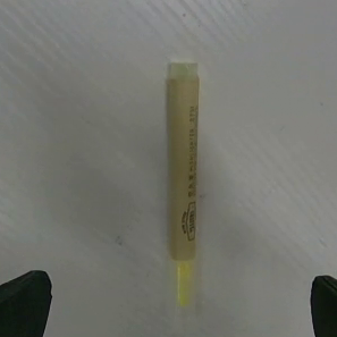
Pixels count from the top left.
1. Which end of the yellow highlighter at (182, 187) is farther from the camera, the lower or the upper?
the lower end
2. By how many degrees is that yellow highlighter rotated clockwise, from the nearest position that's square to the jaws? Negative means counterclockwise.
0
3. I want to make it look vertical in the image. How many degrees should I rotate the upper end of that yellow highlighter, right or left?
turn it right by 1 degree
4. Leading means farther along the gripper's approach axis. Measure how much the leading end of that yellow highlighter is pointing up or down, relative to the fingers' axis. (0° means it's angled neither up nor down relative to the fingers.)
up by 64 degrees
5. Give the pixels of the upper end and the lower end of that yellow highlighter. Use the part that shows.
(180, 61) and (183, 306)
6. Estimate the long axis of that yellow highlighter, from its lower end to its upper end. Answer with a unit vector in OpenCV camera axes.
[-0.02, -0.96, -0.28]
